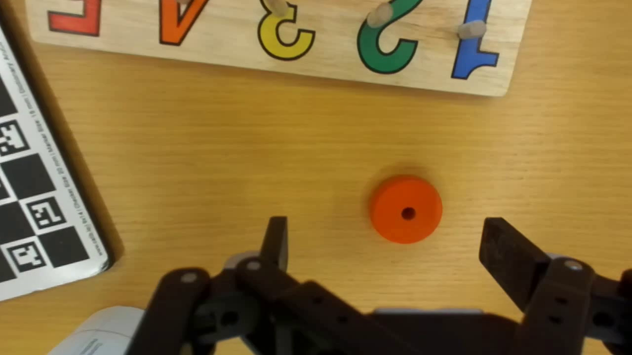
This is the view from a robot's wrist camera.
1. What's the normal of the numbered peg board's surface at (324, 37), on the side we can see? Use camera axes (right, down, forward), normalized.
[0.01, 0.29, -0.96]
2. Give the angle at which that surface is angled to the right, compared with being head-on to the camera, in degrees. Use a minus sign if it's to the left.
2
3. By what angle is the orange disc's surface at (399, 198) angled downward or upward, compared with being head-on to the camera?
down by 20 degrees
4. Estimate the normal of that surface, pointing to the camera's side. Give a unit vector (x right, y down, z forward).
[0.02, 0.28, -0.96]
